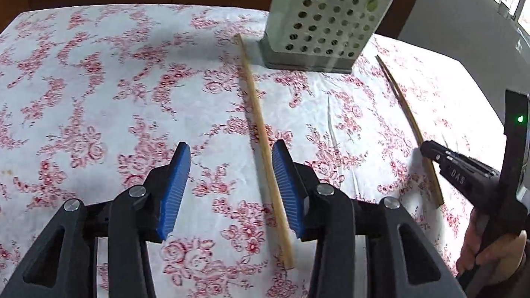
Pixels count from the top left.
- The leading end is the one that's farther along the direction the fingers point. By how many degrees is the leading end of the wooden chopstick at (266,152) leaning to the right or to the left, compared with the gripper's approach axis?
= 8 deg left
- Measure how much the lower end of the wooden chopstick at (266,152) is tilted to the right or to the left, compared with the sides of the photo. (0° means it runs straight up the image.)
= 12 deg right
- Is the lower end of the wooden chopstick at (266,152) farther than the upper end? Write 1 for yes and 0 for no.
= 0
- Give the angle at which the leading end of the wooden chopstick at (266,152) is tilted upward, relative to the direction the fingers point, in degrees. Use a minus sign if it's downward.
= 32
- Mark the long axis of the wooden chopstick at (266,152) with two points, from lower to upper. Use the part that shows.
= (290,268) and (238,33)
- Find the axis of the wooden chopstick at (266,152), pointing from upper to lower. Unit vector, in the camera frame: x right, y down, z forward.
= (0.20, 0.88, -0.44)
